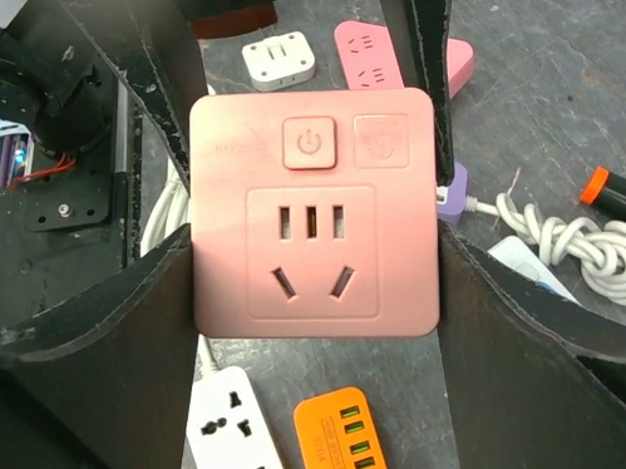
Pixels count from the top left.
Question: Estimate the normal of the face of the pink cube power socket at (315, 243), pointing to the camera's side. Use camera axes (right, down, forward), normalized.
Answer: (-0.07, 0.04, -1.00)

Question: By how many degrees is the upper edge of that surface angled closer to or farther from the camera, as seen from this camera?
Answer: 3 degrees closer

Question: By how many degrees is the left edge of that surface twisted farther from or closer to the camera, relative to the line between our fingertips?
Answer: 2 degrees farther

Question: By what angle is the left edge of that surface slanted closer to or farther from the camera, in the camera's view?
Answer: 4 degrees farther

